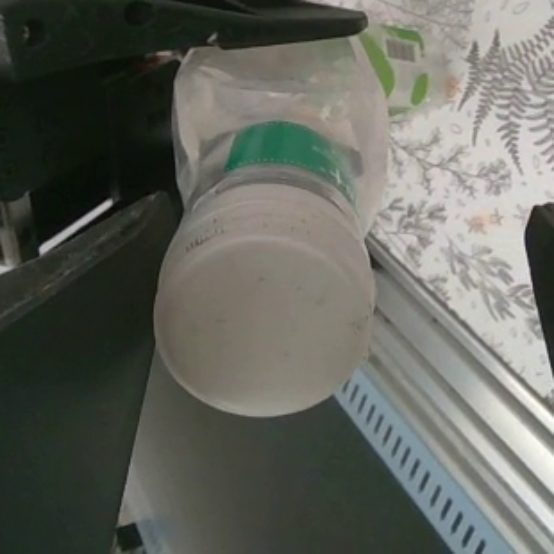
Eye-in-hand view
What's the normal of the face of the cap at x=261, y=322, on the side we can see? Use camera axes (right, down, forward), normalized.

(-0.05, 0.45, -0.89)

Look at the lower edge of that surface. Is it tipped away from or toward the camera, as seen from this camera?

Away from the camera

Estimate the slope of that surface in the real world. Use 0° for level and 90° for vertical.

56 degrees

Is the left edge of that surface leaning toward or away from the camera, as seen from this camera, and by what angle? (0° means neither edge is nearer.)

4 degrees away from the camera

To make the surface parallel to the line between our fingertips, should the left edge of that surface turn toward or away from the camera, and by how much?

Turn it 3 degrees away from the camera

